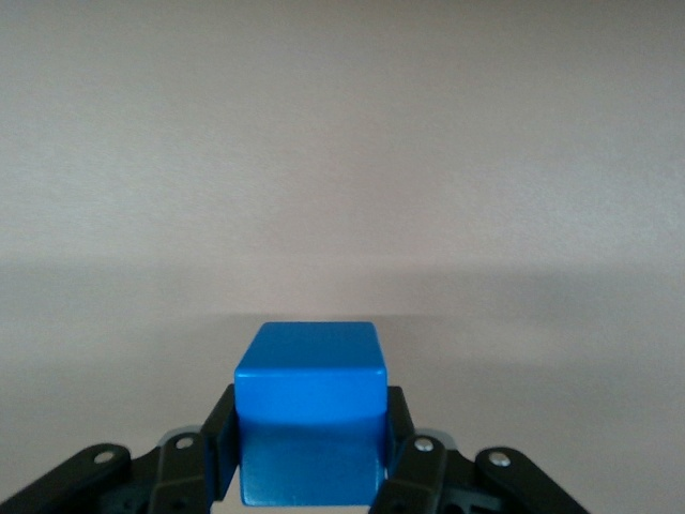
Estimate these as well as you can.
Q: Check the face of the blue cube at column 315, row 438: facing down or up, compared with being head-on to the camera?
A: Down
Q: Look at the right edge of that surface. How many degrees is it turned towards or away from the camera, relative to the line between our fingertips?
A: 2 degrees away from the camera
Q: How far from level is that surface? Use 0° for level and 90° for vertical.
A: 4 degrees
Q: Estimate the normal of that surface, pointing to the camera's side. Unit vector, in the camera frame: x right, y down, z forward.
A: (0.04, 0.11, -0.99)
